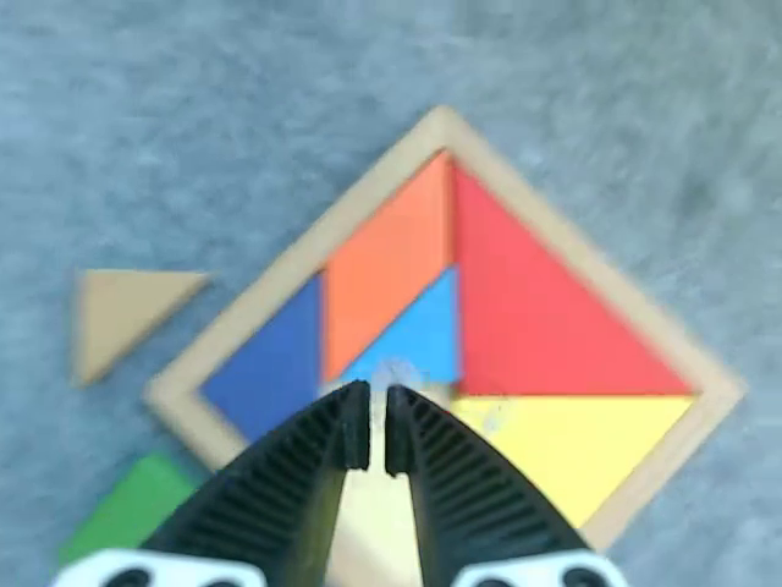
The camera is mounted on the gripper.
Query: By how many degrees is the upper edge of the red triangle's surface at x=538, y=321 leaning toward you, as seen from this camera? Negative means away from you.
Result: -3
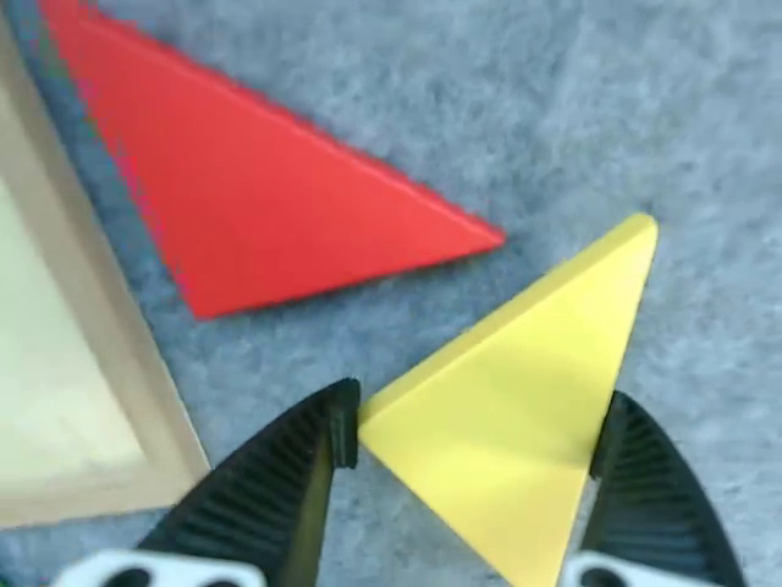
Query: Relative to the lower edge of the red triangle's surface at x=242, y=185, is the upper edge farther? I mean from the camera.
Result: no
